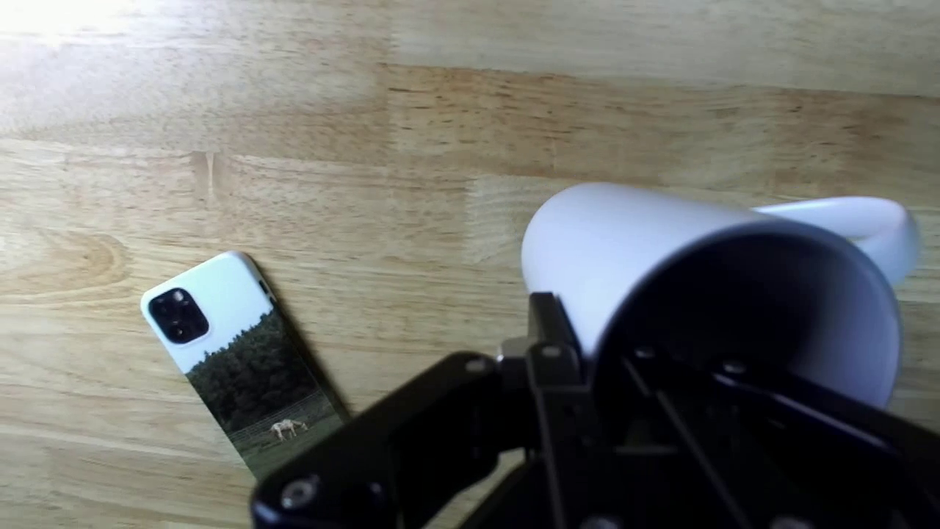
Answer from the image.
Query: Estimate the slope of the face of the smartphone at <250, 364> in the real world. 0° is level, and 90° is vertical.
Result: 1°.
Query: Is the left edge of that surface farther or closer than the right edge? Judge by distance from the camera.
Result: Farther.
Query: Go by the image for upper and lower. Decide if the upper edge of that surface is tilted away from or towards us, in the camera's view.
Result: Towards us.
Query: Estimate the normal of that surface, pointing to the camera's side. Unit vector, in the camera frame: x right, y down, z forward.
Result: x=-0.08, y=0.28, z=-0.96
